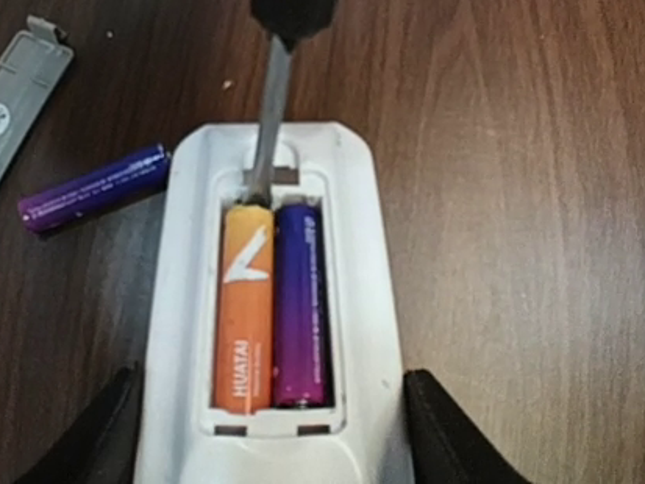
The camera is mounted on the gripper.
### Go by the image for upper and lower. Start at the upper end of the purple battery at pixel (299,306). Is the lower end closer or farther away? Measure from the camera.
Closer

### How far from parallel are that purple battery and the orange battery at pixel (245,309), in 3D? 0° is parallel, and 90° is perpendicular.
3°

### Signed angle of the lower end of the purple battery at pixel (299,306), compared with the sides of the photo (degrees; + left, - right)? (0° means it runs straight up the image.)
-2

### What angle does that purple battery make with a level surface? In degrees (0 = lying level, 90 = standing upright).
19°

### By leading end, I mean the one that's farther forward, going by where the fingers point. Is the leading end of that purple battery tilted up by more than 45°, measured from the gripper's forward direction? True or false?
False

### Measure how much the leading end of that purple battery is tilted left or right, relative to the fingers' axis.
1° left

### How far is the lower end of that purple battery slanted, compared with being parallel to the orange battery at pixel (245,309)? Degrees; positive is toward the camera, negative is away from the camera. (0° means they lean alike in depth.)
2

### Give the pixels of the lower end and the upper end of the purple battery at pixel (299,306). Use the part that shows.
(302,407) and (295,205)

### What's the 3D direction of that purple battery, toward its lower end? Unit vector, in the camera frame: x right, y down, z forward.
[0.06, 0.87, -0.49]

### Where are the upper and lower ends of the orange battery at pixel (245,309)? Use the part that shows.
(249,206) and (241,413)

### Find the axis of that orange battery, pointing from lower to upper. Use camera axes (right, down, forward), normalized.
[-0.04, -0.89, 0.46]

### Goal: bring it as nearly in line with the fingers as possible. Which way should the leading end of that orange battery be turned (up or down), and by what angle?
Turn it 25° down

